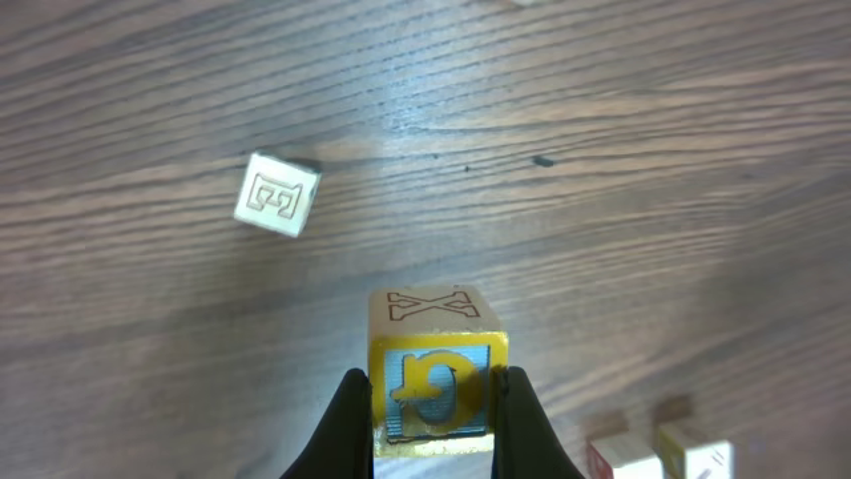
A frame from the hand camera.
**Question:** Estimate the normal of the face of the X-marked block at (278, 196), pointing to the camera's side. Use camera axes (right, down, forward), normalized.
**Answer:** [0.15, 0.18, -0.97]

